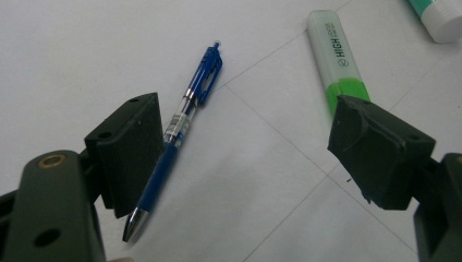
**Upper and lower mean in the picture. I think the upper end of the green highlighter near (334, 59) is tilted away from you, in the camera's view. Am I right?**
Yes.

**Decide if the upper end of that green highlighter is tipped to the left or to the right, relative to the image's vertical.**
To the left.

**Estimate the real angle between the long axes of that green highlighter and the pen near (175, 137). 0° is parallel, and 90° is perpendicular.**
16°.

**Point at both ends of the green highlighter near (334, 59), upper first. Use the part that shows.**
(318, 8) and (350, 108)

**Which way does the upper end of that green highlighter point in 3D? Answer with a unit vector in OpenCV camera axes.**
[-0.01, -0.87, 0.49]

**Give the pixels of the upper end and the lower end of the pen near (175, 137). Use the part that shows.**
(218, 43) and (128, 242)

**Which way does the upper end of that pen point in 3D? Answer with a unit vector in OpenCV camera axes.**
[0.27, -0.83, 0.48]

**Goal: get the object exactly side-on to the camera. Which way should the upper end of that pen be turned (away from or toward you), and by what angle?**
Turn it toward me by 28°.

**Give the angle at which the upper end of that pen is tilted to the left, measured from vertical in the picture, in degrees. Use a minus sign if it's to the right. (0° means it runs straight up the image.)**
-24

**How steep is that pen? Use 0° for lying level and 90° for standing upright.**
1°.

